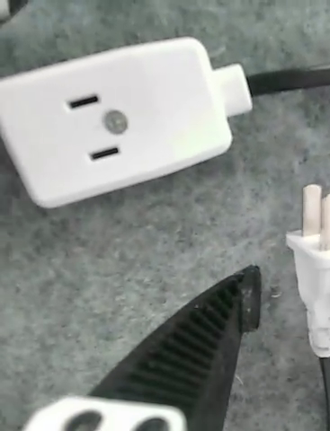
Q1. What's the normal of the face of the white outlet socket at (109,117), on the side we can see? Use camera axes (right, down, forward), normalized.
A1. x=-0.11, y=0.20, z=-0.97

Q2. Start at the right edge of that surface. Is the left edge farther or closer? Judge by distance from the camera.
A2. Farther.

